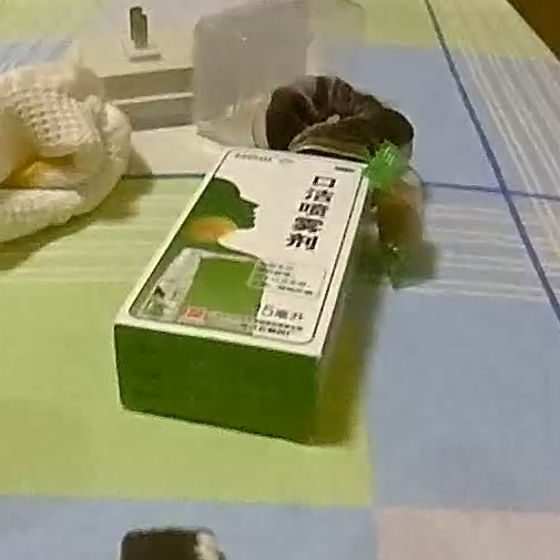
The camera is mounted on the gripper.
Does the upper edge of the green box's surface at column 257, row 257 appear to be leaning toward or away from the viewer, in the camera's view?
away from the viewer
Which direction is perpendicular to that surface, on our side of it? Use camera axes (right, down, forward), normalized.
(0.04, -0.83, -0.56)
